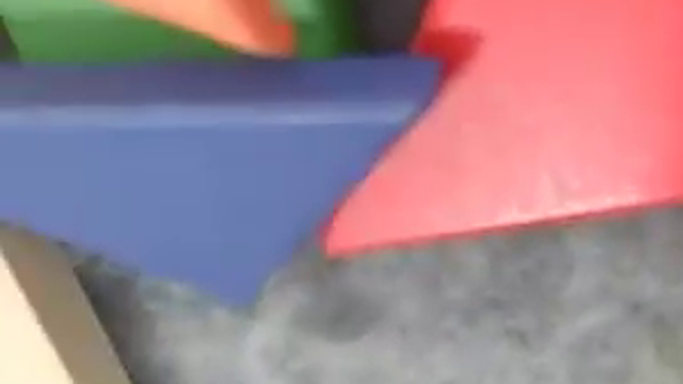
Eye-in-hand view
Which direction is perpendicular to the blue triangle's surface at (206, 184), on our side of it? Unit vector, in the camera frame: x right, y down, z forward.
[-0.17, 0.72, -0.68]
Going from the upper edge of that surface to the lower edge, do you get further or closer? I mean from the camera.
Further
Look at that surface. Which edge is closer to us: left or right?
The right edge
